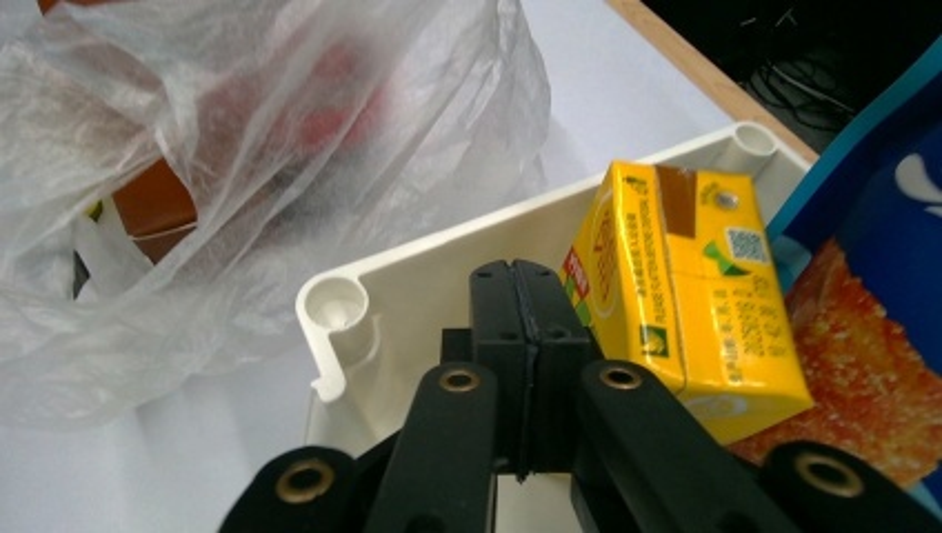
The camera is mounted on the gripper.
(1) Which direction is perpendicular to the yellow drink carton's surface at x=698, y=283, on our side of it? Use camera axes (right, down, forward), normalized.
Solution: (0.08, -0.52, -0.85)
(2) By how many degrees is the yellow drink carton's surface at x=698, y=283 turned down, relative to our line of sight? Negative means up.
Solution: -33
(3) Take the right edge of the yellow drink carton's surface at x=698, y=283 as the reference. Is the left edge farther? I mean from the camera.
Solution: no
